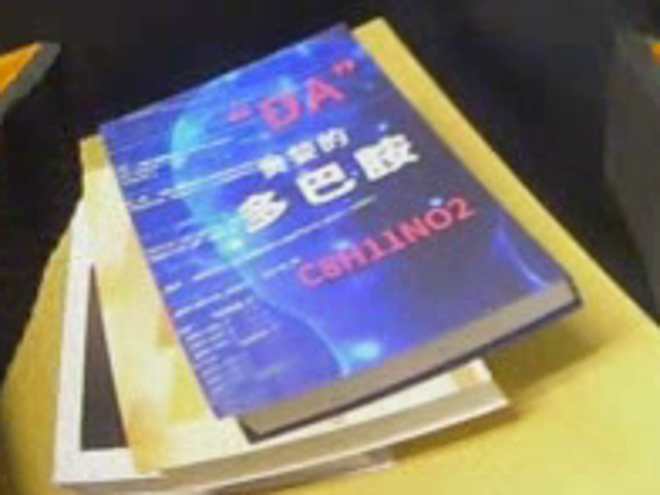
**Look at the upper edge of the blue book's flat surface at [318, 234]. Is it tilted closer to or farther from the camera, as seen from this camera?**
Farther.

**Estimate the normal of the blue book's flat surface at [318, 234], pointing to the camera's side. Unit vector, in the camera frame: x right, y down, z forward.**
(-0.34, -0.52, -0.78)

